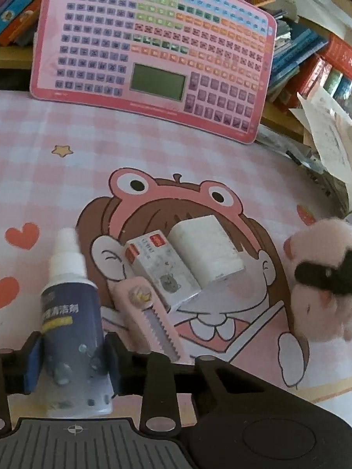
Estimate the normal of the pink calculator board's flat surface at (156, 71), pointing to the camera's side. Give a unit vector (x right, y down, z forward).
(0.26, 0.46, -0.85)
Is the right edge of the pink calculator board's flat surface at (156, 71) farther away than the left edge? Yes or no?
yes
